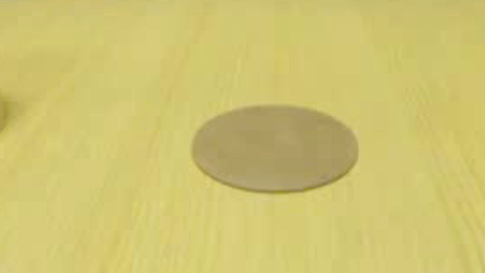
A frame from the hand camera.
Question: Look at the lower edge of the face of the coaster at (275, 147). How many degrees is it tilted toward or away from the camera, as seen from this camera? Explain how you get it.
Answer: Normal (right, down, forward): x=-0.02, y=-0.85, z=-0.53
Result: Toward the camera by 57°.

